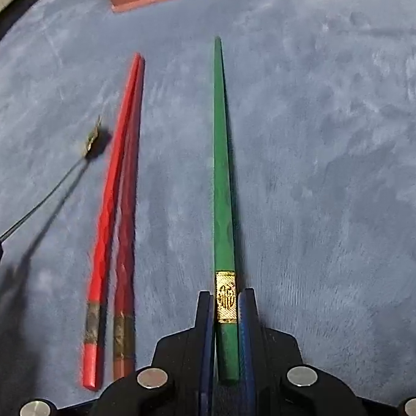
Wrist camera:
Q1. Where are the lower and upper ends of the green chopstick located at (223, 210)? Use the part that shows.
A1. (230, 383) and (218, 38)

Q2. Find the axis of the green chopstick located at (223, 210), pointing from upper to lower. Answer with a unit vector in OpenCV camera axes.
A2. (0.00, 0.74, -0.67)

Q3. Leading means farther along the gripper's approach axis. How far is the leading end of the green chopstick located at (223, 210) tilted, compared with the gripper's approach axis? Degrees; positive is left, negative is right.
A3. 2

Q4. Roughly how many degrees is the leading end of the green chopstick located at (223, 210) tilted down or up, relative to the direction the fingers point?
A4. up by 34 deg

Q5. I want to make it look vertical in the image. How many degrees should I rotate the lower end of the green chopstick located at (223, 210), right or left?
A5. turn it left by 2 deg

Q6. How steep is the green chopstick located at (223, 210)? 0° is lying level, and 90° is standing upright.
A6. 7 deg

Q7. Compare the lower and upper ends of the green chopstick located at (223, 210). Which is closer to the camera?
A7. the lower end

